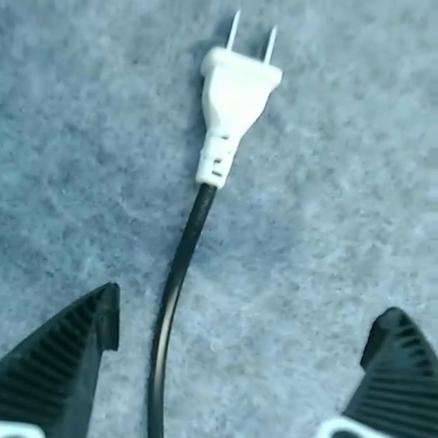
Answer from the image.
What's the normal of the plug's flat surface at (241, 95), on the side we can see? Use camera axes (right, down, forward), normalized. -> [0.23, 0.12, -0.97]
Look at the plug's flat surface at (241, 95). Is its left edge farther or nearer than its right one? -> Nearer.
